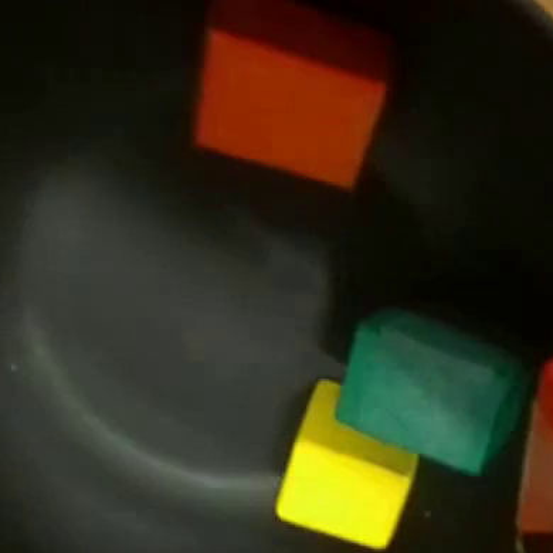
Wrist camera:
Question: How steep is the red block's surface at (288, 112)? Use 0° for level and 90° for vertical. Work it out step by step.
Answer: Normal (right, down, forward): [-0.08, 0.69, -0.72]
Up: [-0.01, 0.31, -0.95]
Result: 27 degrees

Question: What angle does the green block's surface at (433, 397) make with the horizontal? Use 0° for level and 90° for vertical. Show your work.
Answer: Normal (right, down, forward): [-0.17, 0.30, -0.94]
Up: [-0.01, 0.31, -0.95]
Result: 9 degrees

